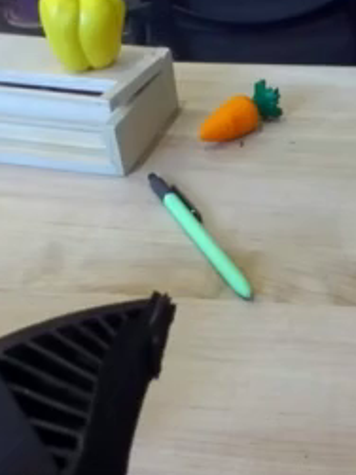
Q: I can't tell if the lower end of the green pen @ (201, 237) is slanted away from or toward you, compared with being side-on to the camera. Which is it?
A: Toward me.
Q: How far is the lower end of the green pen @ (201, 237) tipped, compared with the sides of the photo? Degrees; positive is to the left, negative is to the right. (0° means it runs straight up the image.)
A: -38
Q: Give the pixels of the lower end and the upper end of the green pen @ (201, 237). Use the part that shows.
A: (249, 299) and (152, 173)
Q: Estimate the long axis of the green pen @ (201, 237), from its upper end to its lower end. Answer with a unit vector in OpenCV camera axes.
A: [0.39, 0.54, -0.74]
